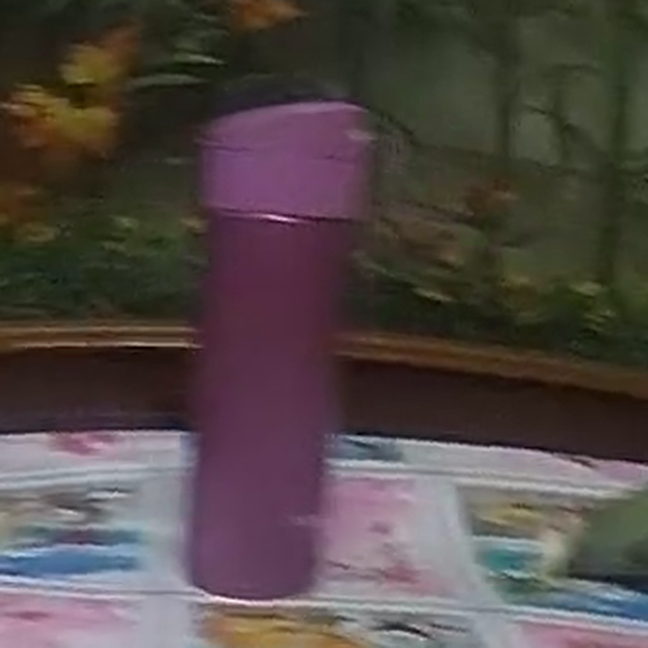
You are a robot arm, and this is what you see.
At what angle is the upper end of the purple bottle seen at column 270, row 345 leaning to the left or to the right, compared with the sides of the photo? To the right by 5°
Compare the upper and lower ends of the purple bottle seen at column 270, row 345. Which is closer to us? The upper end
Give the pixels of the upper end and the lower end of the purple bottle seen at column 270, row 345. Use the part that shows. column 293, row 97 and column 246, row 598
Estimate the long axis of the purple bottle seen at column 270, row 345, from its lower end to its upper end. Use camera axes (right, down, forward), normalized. [0.11, -0.98, -0.15]
